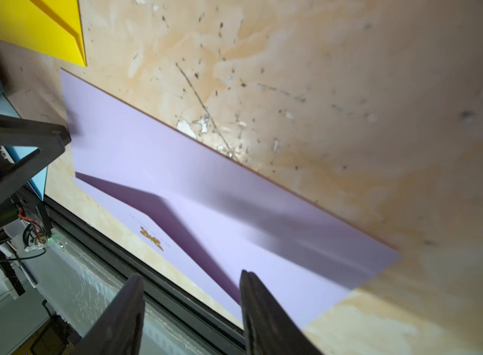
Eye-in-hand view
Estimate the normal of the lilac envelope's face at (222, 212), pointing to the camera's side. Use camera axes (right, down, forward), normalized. x=-0.33, y=0.41, z=-0.85
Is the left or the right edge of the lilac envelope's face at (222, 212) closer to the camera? Right.
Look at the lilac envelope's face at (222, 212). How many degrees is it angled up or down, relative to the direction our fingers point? 1 degree down.
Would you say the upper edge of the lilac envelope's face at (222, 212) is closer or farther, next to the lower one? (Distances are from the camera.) Closer.
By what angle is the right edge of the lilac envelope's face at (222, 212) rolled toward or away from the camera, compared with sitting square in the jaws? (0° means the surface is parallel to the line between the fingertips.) 31 degrees toward.
